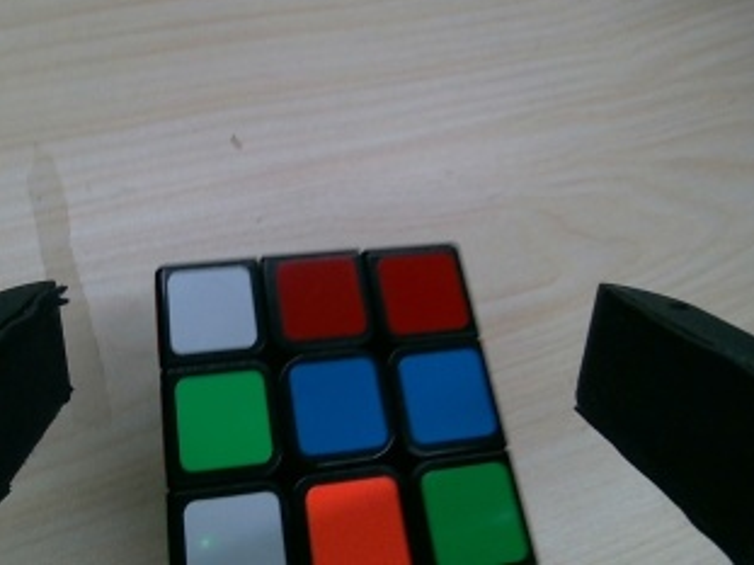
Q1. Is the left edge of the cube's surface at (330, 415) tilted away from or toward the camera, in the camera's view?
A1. toward

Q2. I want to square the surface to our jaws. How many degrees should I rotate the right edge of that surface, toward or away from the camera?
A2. turn it toward the camera by 4°

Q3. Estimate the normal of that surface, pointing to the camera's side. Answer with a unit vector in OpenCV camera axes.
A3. (0.24, -0.34, -0.91)

